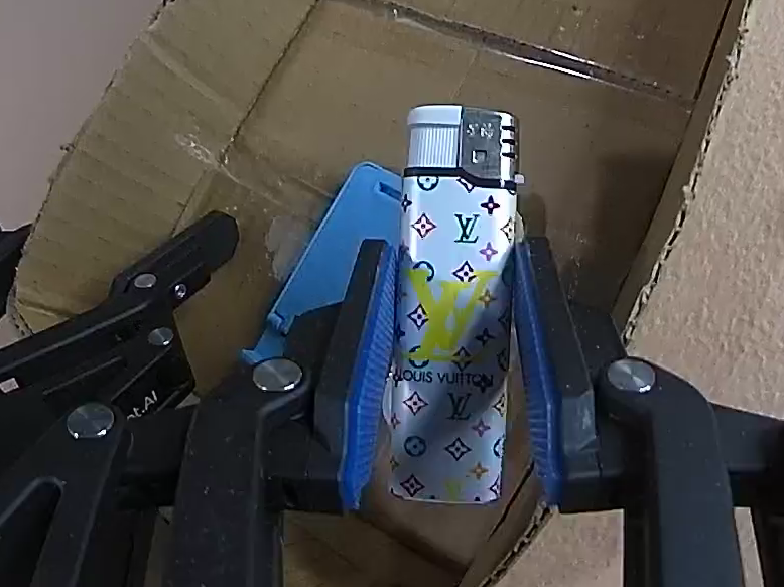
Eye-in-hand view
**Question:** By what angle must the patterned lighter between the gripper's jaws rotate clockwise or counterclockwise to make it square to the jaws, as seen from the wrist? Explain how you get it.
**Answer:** Ends: upper x=465, y=105; lower x=447, y=502
Axis, lower to upper (right, down, forward): [0.04, -0.99, -0.16]
Fingers: [0.09, -0.54, 0.84]
Result: turn it 3° CCW

